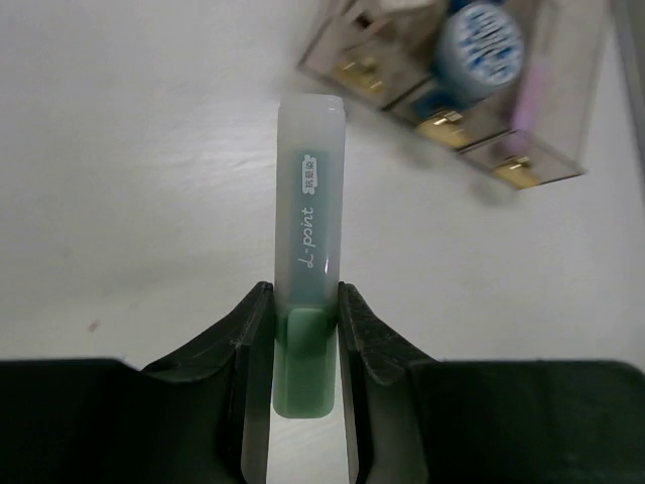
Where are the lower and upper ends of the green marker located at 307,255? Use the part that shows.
304,418 and 310,94
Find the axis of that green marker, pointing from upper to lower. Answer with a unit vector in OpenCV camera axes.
x=-0.02, y=0.99, z=0.11
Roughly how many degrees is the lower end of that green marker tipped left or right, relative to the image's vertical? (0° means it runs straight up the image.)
Left by 1 degree.
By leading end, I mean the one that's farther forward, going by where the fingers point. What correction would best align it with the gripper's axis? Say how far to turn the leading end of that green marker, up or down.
Turn it down by 46 degrees.
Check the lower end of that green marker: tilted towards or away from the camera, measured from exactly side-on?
Away from the camera.
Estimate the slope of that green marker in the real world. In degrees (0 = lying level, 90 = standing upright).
11 degrees.
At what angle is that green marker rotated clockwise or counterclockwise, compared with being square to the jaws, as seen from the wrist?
Clockwise by 2 degrees.
